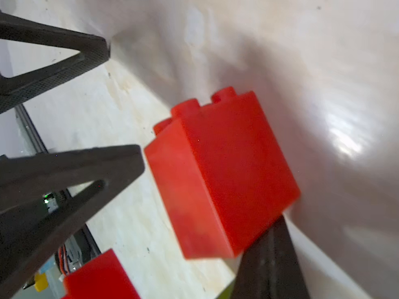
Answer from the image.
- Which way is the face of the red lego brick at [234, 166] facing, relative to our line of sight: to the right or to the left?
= Right.
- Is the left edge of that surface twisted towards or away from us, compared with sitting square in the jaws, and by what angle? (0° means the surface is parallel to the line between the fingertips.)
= Towards by 34 degrees.
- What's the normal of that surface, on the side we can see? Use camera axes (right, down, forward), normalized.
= (0.36, -0.22, -0.91)
